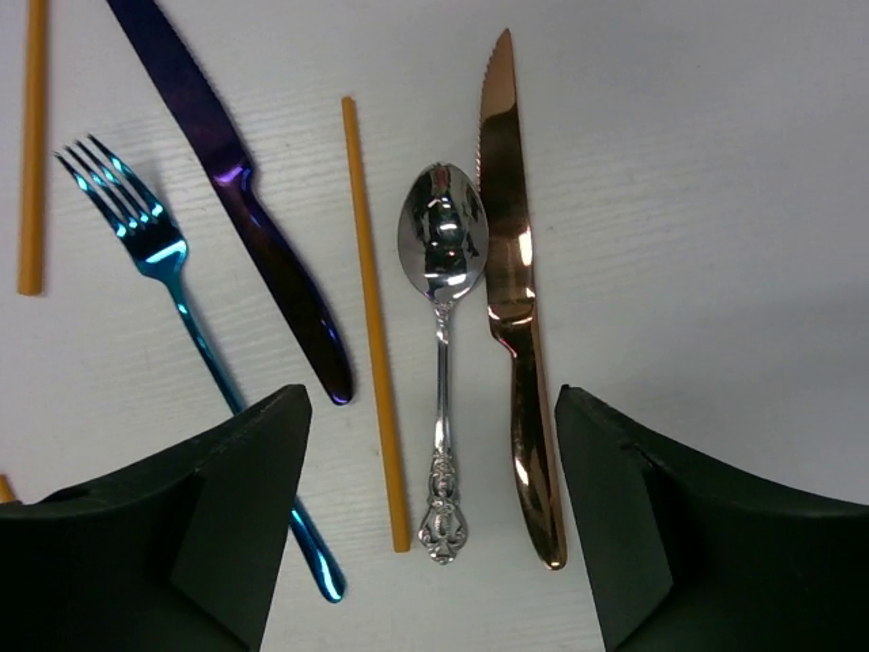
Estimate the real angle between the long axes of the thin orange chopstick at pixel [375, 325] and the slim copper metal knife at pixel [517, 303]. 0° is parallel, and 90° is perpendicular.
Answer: 0 degrees.
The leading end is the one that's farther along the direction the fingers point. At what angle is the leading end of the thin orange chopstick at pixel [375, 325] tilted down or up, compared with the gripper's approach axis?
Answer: Up by 47 degrees.
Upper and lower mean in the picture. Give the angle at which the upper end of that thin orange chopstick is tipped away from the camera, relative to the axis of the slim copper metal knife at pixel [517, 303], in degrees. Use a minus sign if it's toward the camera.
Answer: 0
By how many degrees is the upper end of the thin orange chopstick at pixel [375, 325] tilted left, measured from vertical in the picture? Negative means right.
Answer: 7
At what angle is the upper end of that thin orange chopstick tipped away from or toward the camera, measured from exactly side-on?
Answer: Toward the camera by 7 degrees.
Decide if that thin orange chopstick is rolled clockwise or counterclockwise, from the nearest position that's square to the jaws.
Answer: Counterclockwise.
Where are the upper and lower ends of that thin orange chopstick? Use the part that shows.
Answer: [347, 95] and [404, 552]
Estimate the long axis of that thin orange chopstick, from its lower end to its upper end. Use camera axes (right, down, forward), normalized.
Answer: x=-0.11, y=-0.99, z=-0.11
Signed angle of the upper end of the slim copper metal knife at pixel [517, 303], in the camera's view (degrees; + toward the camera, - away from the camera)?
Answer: 6
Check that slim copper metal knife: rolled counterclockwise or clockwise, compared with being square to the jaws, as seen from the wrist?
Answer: Counterclockwise.
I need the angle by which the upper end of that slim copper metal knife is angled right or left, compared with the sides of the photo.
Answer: Left by 6 degrees.
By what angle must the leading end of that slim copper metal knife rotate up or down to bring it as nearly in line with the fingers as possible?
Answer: Turn it down by 47 degrees.
